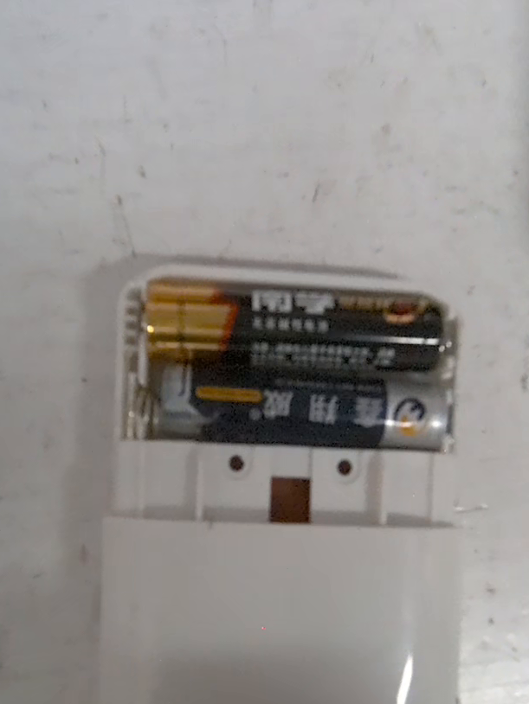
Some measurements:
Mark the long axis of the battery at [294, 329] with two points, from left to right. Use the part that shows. [143, 318] and [446, 340]
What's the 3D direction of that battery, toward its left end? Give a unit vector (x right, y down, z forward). [-1.00, -0.06, -0.06]
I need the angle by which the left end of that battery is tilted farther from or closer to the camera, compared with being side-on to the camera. closer to the camera by 7 degrees
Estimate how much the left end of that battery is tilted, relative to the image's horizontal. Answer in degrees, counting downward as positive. -4
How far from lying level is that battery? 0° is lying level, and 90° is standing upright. 1 degree
